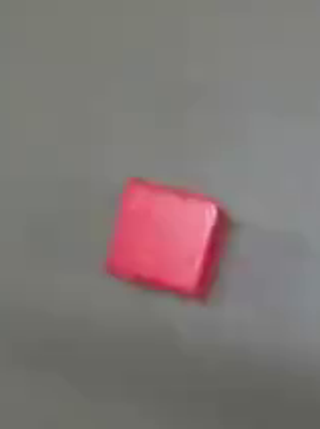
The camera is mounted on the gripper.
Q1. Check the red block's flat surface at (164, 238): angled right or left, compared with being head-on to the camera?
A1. left

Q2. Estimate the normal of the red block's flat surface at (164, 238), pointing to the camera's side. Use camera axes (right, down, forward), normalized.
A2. (-0.20, -0.11, -0.97)

